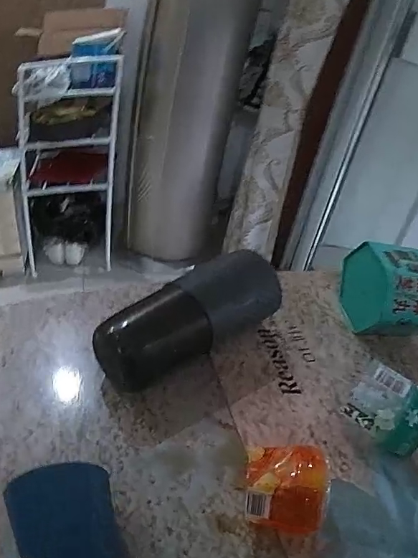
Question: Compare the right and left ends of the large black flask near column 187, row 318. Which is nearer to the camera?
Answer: The left end

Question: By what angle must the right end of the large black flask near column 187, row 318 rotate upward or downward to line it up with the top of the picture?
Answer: Turn it 30° downward

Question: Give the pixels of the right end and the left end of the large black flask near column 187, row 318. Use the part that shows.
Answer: column 275, row 271 and column 101, row 370

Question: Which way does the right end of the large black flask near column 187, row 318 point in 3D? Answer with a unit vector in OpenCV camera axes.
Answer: [0.76, -0.39, 0.52]

